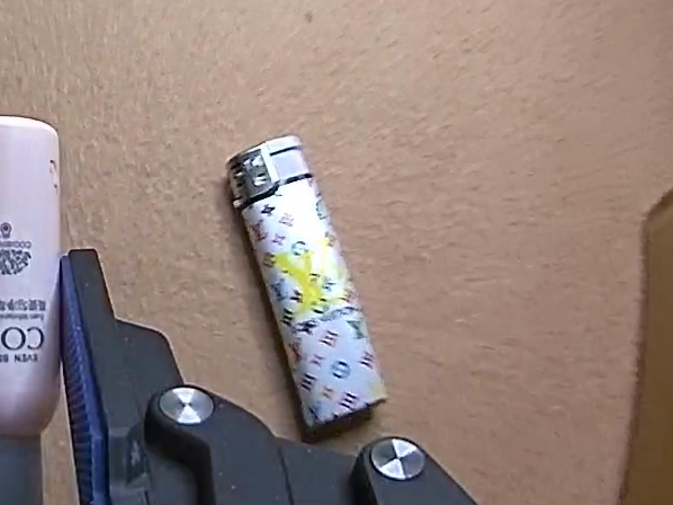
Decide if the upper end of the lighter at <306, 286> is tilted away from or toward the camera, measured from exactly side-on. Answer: Away from the camera.
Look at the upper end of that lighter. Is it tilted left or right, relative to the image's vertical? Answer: Left.
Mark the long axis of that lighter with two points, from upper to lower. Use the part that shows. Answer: <256, 145> and <349, 428>
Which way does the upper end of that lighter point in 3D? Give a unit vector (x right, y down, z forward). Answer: x=-0.36, y=-0.91, z=0.20
